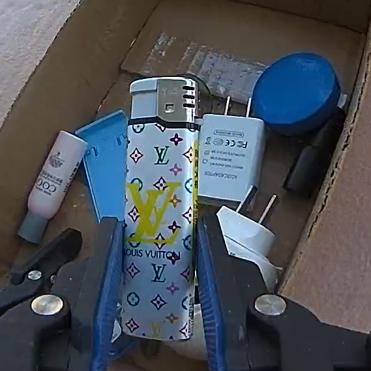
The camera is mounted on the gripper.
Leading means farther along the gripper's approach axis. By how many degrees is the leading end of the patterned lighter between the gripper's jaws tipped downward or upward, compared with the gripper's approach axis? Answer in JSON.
{"direction": "up", "degrees": 63}
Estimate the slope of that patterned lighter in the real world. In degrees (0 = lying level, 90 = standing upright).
13°.
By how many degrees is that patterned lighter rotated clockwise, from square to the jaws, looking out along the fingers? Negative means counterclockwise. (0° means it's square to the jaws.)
3
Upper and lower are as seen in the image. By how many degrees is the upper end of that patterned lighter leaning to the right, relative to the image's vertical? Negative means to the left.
3
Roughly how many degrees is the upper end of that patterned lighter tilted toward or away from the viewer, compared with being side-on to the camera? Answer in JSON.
{"direction": "none", "degrees": 0}
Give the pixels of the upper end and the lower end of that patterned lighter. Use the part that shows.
x=166, y=77 and x=154, y=339
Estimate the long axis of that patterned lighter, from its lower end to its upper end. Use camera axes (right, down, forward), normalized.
(0.04, -1.00, 0.06)
